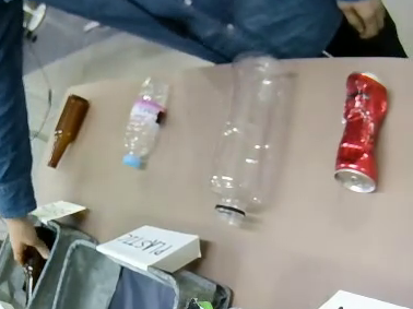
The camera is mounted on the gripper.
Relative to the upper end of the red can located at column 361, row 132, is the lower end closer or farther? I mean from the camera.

closer

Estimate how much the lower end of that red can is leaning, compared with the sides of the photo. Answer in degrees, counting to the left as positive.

8

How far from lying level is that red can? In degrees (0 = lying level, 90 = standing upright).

3 degrees

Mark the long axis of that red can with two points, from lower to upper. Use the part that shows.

column 351, row 190 and column 367, row 73

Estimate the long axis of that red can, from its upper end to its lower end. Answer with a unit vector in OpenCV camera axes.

x=-0.29, y=0.91, z=-0.30

